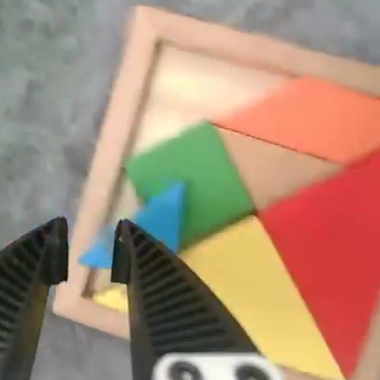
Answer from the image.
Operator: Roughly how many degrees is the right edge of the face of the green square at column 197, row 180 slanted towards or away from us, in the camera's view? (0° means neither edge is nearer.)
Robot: 7° away
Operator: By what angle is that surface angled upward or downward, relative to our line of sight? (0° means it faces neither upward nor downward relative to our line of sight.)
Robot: 5° down
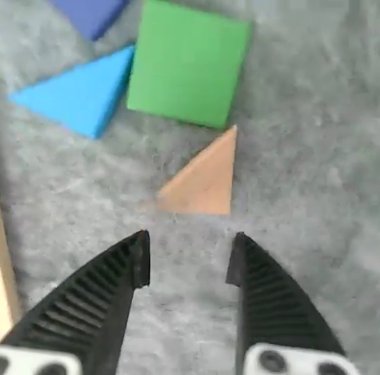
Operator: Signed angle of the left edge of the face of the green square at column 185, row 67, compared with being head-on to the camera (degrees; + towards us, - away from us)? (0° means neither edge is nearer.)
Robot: -1
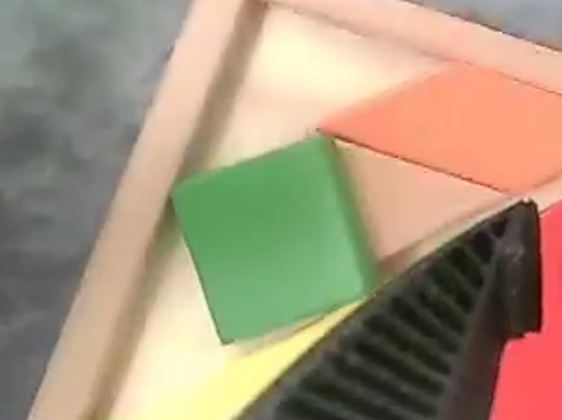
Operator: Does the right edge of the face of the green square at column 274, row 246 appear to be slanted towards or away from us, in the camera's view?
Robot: towards
